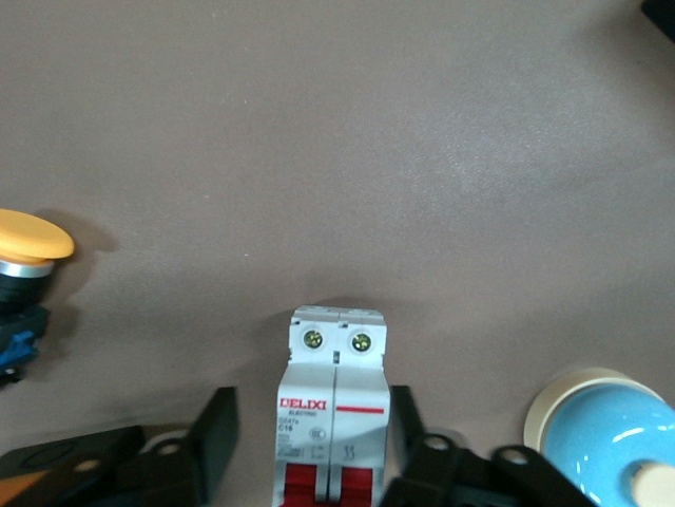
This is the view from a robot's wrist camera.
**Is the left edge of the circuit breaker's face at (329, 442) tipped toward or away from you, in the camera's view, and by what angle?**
3 deg away.

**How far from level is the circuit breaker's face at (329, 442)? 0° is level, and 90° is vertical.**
5 deg.

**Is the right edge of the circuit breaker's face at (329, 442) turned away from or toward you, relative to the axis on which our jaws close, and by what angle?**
2 deg toward.

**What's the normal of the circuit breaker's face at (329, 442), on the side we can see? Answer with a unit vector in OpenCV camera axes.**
x=-0.03, y=-0.03, z=-1.00

